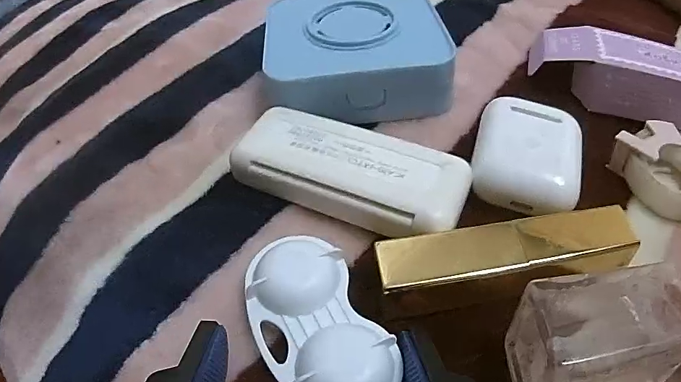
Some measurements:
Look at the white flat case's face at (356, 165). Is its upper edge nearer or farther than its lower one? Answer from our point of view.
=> farther
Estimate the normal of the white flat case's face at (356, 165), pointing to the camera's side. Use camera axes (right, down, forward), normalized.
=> [-0.08, -0.63, -0.77]
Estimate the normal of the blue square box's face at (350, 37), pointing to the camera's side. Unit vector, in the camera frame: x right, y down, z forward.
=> [-0.08, -0.62, -0.78]
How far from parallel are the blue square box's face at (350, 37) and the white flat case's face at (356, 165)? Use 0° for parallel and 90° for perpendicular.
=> 1°
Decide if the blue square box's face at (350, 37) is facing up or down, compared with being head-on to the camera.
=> up
